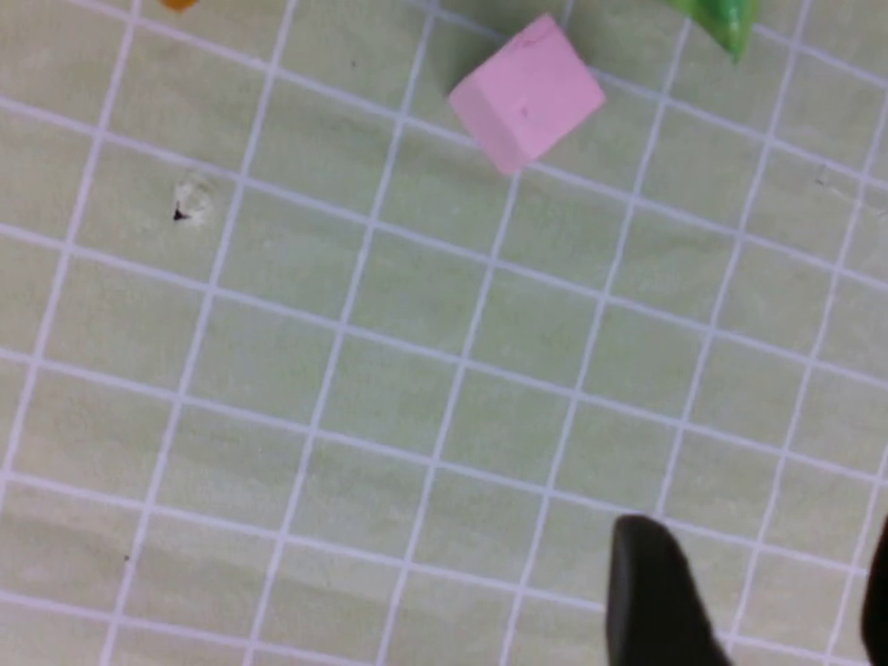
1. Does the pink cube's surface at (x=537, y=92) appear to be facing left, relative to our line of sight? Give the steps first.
Normal (right, down, forward): [0.21, 0.07, -0.97]
Result: no
